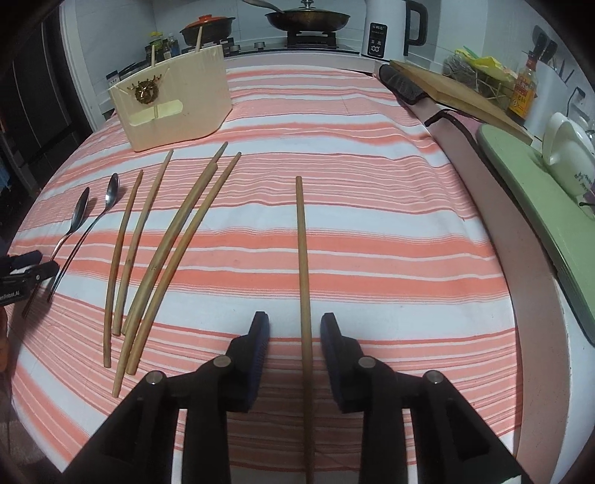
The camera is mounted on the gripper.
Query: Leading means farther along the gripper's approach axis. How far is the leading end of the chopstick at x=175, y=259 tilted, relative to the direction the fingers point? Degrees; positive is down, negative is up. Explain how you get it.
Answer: Ends: upper x=240, y=153; lower x=130, y=374
Axis, lower to upper (right, down, forward): [0.21, -0.79, 0.58]
Fingers: [-0.02, -0.19, 0.98]
Result: -43
